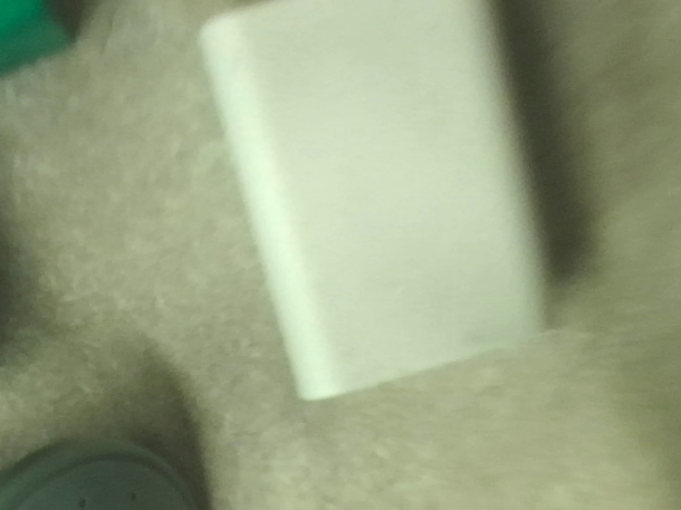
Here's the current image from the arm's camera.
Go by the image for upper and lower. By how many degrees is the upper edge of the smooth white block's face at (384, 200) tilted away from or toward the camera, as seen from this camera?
1 degree toward.
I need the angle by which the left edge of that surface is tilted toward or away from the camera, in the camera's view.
6 degrees toward.
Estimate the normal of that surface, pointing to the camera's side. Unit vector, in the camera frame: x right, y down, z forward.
[0.07, 0.07, -1.00]
